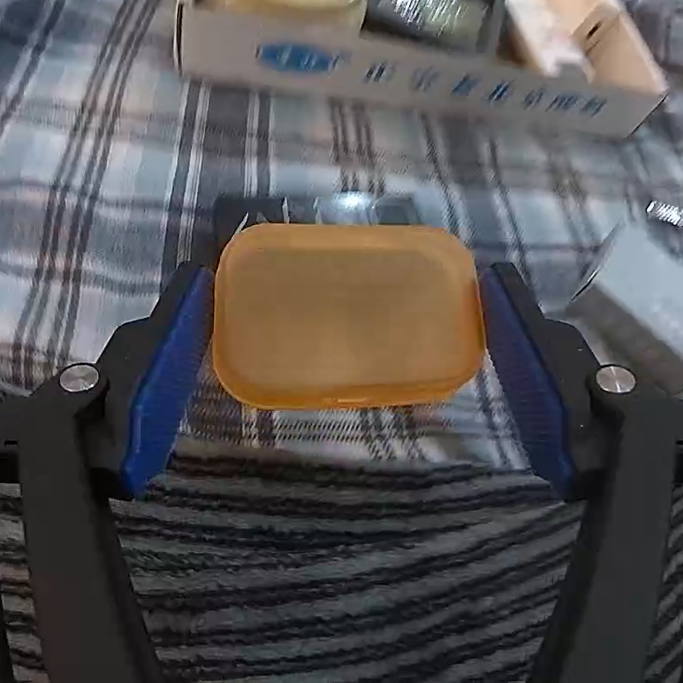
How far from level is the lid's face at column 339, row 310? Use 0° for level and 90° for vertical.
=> 17 degrees
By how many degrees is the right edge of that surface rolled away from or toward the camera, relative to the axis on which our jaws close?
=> 10 degrees away from the camera
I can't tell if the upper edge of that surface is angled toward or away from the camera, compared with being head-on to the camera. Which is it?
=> Away from the camera
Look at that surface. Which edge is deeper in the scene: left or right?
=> The right edge
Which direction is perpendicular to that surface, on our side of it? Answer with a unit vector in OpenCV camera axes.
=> x=0.18, y=-0.10, z=-0.98
